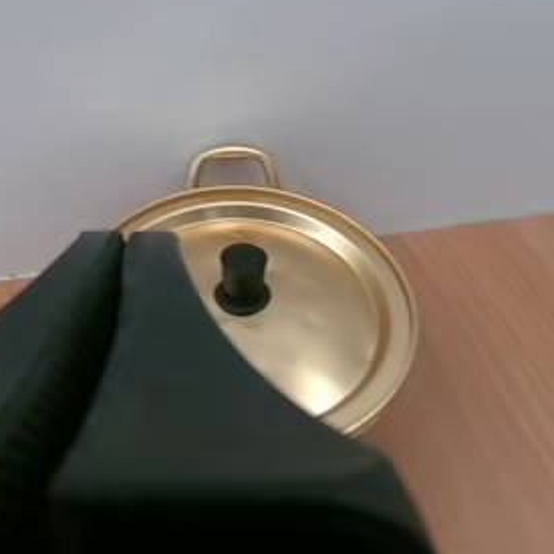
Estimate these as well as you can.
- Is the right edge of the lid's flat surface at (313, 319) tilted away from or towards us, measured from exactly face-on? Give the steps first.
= Normal (right, down, forward): [0.13, -0.74, -0.66]
Result: away from us
